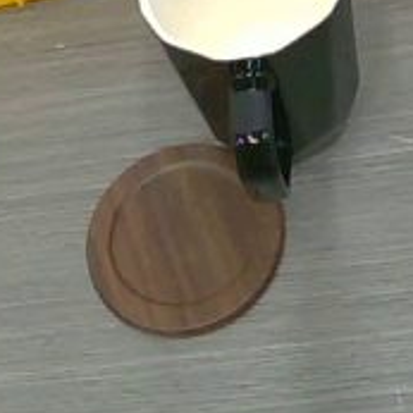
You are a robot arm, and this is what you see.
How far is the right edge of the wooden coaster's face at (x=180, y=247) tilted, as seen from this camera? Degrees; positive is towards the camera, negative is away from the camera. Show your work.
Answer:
Normal (right, down, forward): x=-0.23, y=-0.43, z=-0.88
Result: 16
